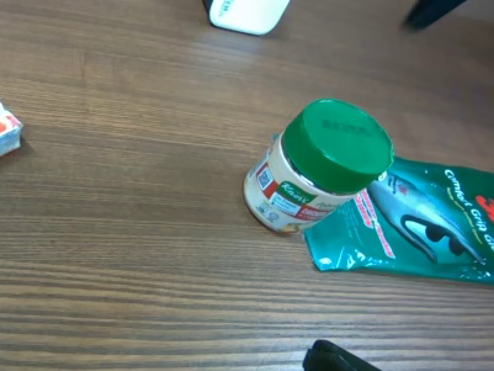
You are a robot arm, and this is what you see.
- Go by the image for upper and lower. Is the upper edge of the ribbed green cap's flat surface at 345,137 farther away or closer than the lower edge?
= Farther away
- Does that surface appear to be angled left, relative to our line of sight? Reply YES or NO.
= NO
